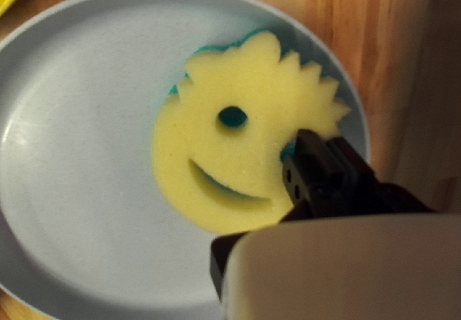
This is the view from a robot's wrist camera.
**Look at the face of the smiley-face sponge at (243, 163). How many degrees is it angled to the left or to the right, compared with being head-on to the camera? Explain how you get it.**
Normal (right, down, forward): (0.00, 0.34, -0.94)
Result: right by 2°

